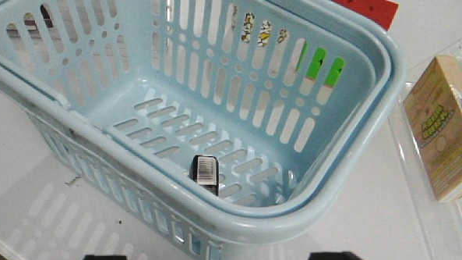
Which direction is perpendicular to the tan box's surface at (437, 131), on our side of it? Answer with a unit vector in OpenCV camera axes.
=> (-0.99, -0.06, -0.12)
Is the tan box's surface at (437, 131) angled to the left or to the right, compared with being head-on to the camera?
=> left
